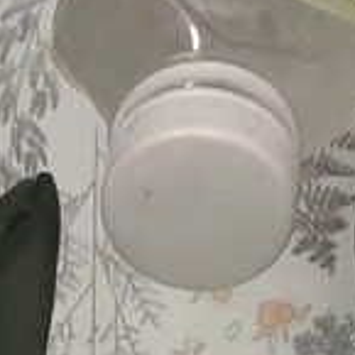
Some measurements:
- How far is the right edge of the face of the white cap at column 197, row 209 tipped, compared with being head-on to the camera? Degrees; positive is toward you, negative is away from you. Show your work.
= Normal (right, down, forward): x=-0.03, y=0.47, z=-0.88
Result: 1
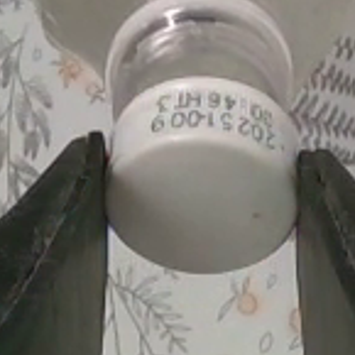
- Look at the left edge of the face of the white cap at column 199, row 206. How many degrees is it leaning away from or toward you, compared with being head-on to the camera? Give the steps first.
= Normal (right, down, forward): x=-0.06, y=0.64, z=-0.77
Result: 3 deg away.
